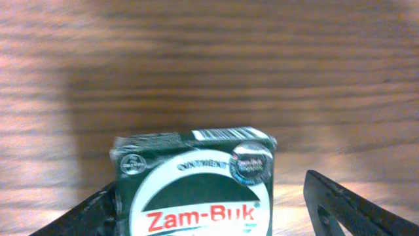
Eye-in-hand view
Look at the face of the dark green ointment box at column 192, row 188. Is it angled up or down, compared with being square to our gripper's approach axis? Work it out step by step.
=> Normal (right, down, forward): [0.11, 0.00, -0.99]
Fingers: [0.00, -0.42, 0.91]
Result: Up.
